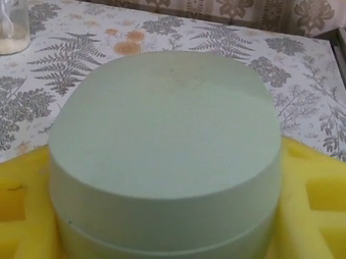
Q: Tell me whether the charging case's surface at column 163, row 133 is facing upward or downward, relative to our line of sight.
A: upward
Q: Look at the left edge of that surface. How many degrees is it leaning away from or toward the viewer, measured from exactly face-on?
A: 1 degree toward the viewer
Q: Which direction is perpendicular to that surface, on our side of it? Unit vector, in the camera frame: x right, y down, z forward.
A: x=0.03, y=-0.77, z=-0.63
